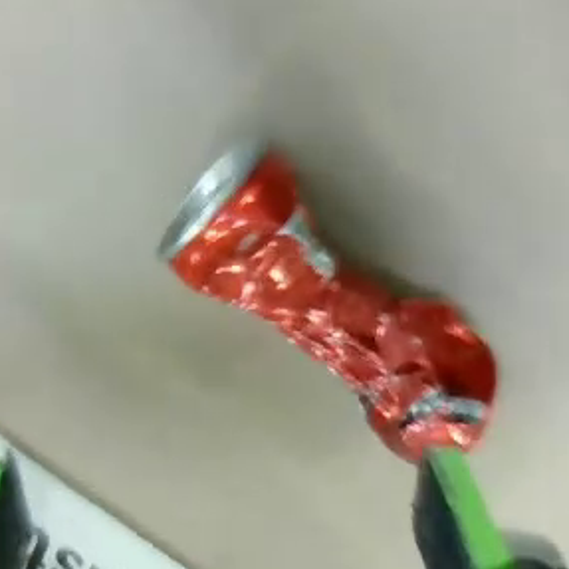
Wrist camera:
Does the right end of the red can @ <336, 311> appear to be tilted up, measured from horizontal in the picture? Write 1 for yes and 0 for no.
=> 0
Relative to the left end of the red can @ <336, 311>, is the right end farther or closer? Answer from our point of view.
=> Farther.
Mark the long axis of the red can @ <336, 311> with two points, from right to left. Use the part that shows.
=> <483, 433> and <188, 192>
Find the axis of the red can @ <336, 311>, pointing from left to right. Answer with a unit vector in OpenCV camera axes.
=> [0.74, 0.59, 0.33]
